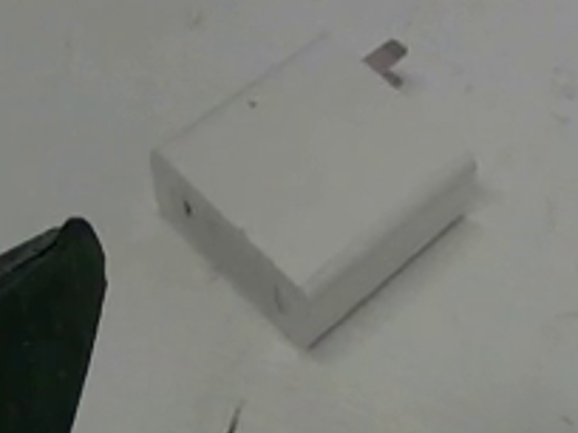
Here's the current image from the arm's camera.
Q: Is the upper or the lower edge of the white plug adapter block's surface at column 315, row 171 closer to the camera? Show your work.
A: Normal (right, down, forward): [0.04, -0.51, -0.86]
Result: Lower.
